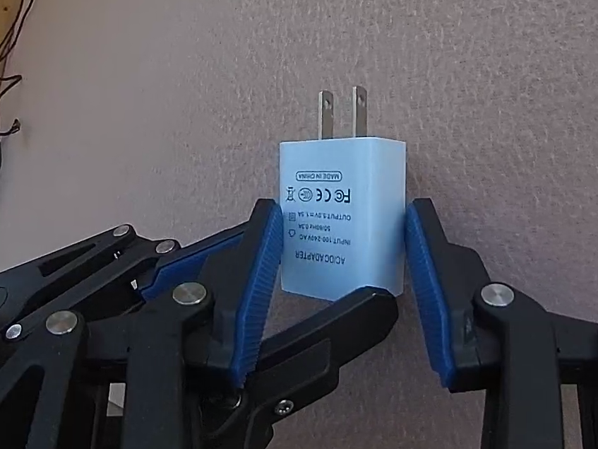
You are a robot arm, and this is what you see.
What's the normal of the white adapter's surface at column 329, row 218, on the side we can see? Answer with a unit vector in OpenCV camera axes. [-0.58, 0.16, -0.80]
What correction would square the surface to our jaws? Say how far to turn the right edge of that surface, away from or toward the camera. Turn it 30° away from the camera.
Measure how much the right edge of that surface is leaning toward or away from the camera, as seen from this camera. 32° toward the camera.
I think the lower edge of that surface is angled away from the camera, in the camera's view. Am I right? Yes.
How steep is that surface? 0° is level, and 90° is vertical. 9°.
